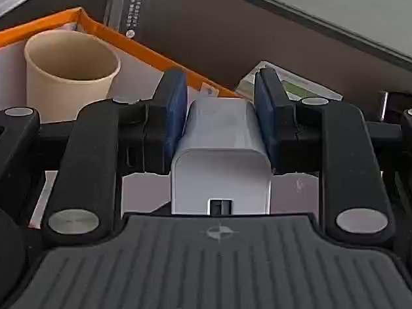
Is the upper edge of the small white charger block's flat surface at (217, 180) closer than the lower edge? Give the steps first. Normal (right, down, forward): x=-0.04, y=0.41, z=-0.91
Result: yes
